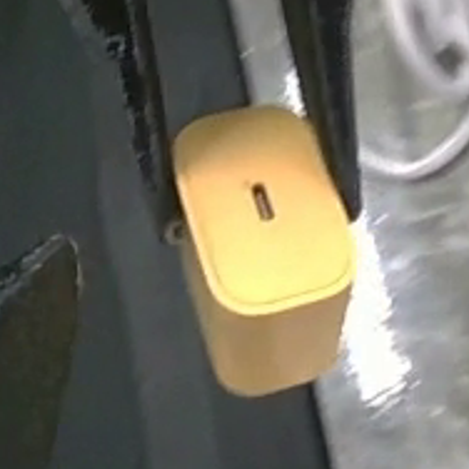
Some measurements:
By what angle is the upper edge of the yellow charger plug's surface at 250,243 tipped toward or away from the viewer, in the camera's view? away by 27°
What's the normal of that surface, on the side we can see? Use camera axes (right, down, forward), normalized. x=-0.02, y=-0.47, z=-0.88
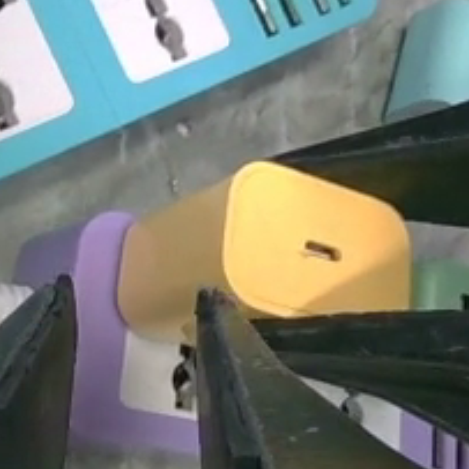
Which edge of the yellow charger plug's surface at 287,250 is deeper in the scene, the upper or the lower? upper
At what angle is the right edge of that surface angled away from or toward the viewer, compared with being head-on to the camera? away by 36°
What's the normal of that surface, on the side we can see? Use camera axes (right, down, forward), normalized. x=0.53, y=-0.19, z=-0.82
